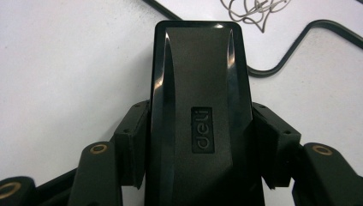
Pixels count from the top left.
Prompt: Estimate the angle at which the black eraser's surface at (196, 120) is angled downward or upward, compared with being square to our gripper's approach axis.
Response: 36 degrees up

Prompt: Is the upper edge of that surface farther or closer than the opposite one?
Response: farther

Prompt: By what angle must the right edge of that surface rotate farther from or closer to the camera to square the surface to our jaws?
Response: turn it 2 degrees closer to the camera

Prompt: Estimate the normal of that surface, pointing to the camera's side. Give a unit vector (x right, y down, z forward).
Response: [0.03, -0.31, -0.95]

